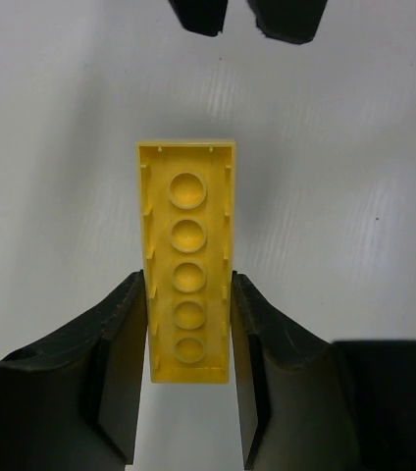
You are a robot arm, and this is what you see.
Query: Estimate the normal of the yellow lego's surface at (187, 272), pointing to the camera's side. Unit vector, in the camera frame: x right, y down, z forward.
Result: x=-0.01, y=0.32, z=-0.95
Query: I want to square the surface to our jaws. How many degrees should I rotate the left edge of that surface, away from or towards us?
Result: turn it 1 degree towards us
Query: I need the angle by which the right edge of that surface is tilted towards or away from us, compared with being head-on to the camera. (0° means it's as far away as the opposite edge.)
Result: 4 degrees towards us
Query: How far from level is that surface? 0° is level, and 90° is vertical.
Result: 25 degrees
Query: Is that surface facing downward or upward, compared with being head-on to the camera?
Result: downward
